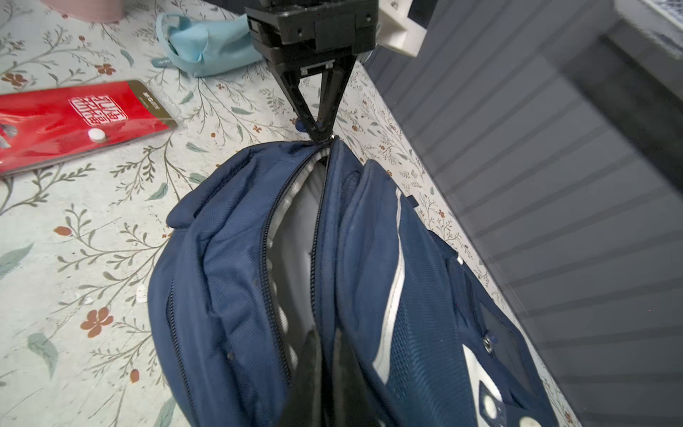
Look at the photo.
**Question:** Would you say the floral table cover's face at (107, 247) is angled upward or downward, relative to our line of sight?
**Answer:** up

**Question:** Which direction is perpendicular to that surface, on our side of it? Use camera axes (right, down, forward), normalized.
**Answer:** x=0.52, y=-0.50, z=-0.69

